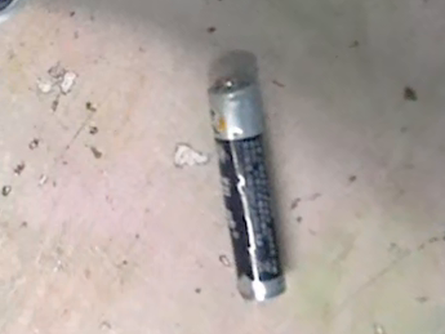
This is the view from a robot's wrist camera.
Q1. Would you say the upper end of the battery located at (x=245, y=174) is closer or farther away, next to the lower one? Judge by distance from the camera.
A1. closer

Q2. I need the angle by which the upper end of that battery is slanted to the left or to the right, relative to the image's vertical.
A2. to the left by 8°

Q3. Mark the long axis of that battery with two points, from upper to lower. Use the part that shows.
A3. (x=227, y=53) and (x=262, y=300)

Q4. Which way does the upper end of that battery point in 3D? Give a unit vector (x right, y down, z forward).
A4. (-0.13, -0.96, -0.23)

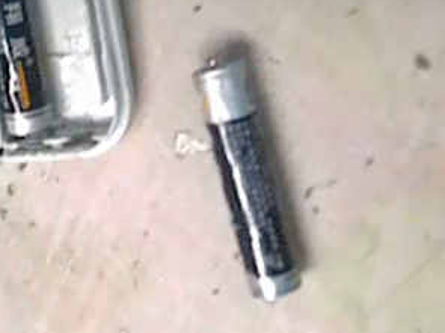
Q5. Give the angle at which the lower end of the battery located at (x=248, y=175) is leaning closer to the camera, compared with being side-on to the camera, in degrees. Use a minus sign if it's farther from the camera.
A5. -11

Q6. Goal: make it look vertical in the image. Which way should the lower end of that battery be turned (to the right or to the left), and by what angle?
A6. turn it to the left by 15°

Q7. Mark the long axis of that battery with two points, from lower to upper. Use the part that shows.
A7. (x=280, y=299) and (x=217, y=56)

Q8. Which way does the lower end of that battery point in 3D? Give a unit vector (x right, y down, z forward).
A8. (0.24, 0.96, 0.17)

